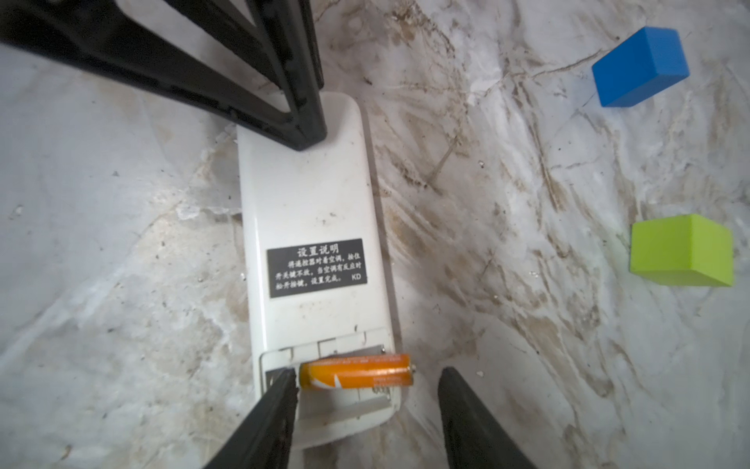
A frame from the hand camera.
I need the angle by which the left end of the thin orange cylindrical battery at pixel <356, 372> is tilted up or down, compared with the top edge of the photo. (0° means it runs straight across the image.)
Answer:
Down by 2°
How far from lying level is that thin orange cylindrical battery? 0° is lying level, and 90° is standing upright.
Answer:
18°
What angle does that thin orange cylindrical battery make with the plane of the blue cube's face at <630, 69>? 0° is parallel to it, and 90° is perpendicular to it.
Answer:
72°
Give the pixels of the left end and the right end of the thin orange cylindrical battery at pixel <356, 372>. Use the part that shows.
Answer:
<299, 375> and <412, 370>
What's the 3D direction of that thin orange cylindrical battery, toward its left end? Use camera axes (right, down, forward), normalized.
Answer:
x=-1.00, y=0.07, z=0.04
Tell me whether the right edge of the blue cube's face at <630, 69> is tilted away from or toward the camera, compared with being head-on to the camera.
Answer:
Toward
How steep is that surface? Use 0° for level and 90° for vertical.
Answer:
90°
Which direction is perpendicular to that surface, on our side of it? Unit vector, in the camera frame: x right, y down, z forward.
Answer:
x=-0.96, y=0.11, z=-0.27
